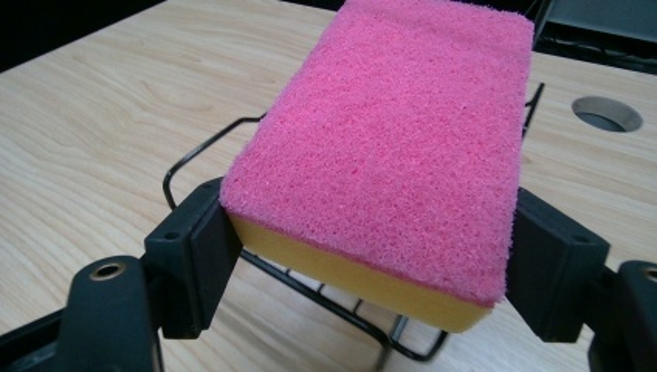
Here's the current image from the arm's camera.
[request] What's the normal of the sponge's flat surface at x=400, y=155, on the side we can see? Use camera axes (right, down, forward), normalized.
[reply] x=-0.02, y=-0.49, z=-0.87
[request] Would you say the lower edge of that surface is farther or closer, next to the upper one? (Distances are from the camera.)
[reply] closer
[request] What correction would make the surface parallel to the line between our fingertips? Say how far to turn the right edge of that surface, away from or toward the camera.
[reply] turn it 2° away from the camera
